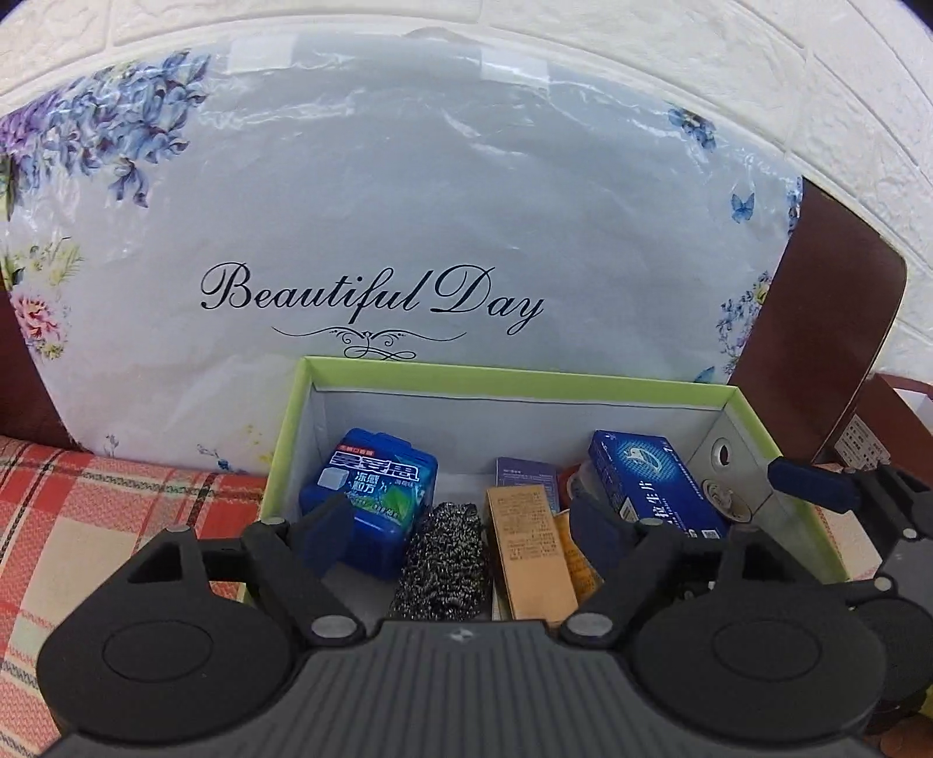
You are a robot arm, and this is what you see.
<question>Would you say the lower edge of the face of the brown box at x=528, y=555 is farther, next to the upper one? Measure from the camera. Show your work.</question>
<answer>Normal (right, down, forward): (0.05, -0.81, -0.58)
Result: no</answer>
